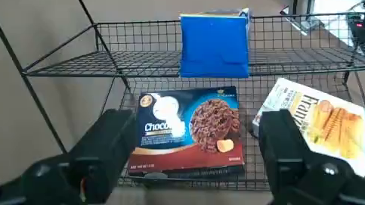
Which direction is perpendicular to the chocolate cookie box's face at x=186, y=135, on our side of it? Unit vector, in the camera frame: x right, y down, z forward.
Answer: [-0.19, -0.52, -0.83]
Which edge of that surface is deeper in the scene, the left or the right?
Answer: left
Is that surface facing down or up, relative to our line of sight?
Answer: up
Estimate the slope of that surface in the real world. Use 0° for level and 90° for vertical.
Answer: 0 deg
